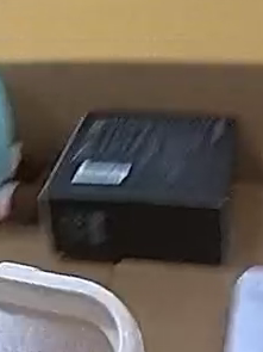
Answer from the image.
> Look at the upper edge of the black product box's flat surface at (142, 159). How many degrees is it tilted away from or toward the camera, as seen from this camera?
Away from the camera by 58°
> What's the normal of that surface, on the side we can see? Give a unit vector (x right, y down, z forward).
x=-0.07, y=-0.84, z=-0.54
